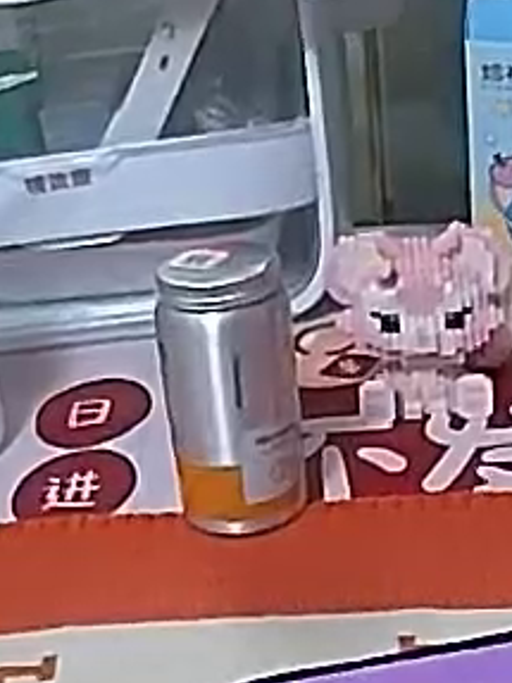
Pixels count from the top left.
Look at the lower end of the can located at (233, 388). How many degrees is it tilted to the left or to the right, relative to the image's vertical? 8° to the right
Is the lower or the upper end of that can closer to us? the upper end
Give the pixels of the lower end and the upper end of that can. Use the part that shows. (252, 533) and (213, 244)
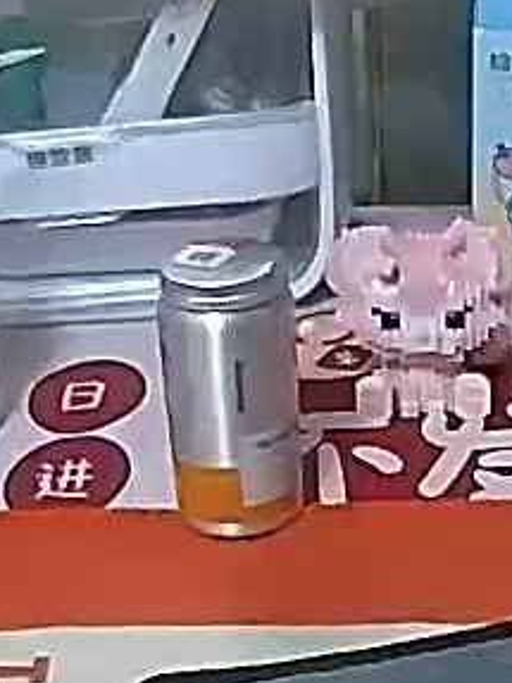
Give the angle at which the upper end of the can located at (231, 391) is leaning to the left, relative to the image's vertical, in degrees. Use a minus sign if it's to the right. 4
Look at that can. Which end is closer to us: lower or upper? the upper end
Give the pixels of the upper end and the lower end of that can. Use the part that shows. (223, 244) and (241, 539)
